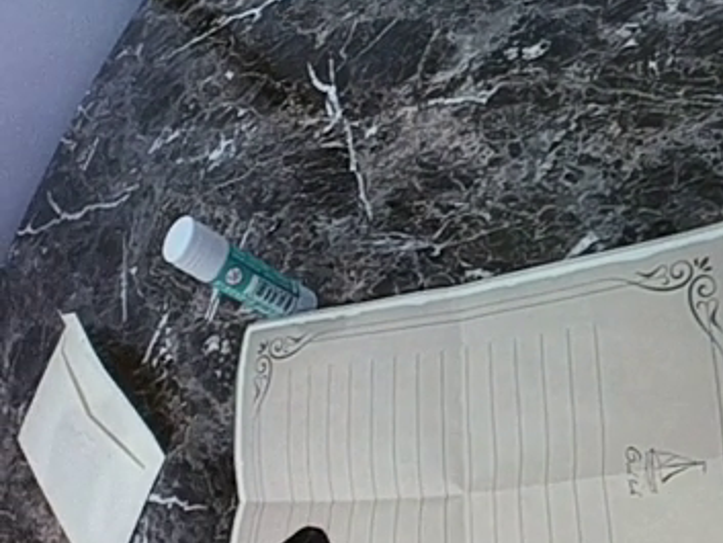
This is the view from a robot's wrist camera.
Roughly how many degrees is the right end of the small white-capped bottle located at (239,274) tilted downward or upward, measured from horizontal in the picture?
down by 29°

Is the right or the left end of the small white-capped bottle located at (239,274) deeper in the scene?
right

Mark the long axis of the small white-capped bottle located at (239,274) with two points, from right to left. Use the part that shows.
(312,314) and (167,232)

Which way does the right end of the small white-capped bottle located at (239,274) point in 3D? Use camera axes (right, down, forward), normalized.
[0.60, 0.38, 0.70]

